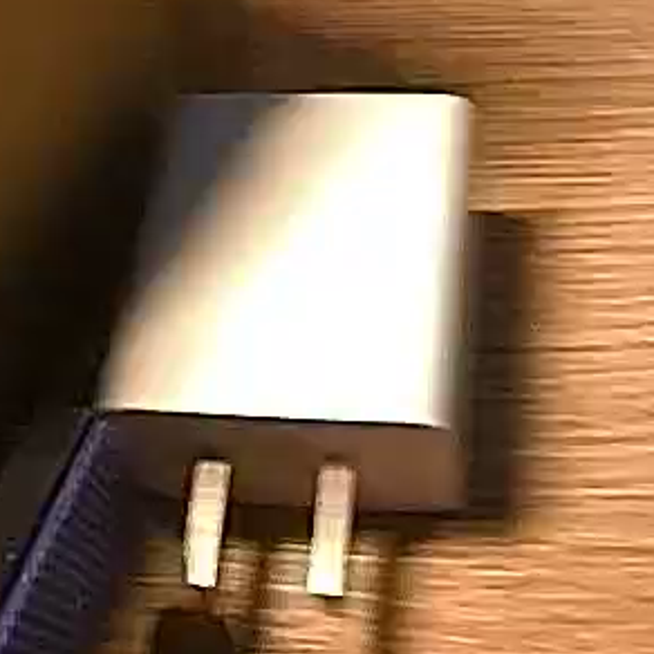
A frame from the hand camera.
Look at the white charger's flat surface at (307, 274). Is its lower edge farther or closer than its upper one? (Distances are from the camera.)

closer

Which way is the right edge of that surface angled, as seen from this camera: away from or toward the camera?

toward

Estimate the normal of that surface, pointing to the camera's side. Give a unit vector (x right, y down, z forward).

x=-0.15, y=-0.51, z=-0.85

